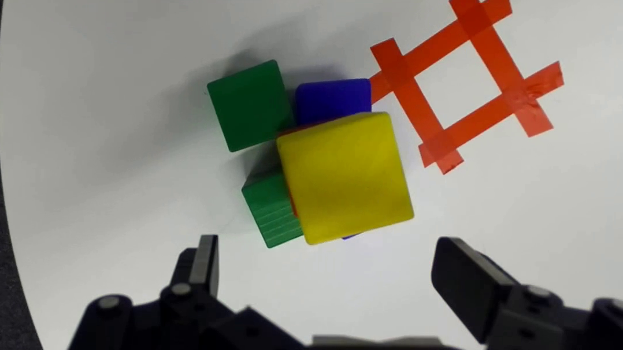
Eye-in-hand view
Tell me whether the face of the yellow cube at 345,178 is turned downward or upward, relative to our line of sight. Downward.
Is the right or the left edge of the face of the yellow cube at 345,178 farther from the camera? The right edge.
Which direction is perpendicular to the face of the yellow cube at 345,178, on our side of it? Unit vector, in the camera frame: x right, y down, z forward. (0.08, 0.14, -0.99)
